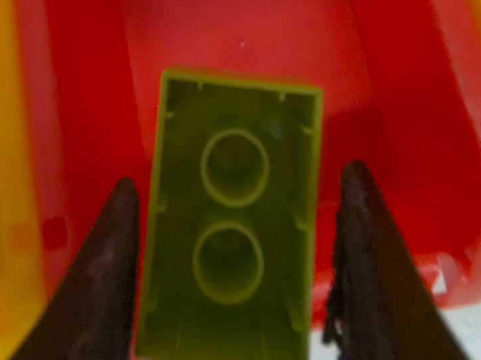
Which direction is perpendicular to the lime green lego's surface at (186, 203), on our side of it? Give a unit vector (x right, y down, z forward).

x=0.02, y=0.18, z=-0.98

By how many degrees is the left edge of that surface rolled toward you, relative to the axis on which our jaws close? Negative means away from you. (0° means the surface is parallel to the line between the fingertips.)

-4

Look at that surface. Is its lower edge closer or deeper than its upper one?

Deeper.

